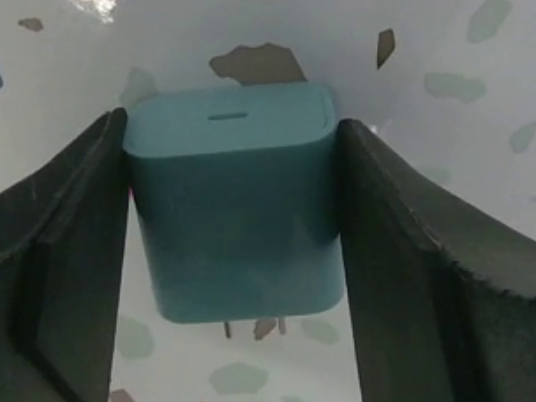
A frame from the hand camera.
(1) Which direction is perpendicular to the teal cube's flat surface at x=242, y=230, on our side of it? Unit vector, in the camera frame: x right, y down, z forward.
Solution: (0.05, 0.61, -0.79)
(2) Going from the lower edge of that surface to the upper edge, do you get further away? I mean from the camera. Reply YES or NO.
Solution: NO
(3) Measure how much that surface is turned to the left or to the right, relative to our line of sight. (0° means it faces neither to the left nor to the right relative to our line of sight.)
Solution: 1 degree to the right
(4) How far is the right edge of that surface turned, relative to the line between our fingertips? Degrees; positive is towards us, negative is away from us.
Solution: -1
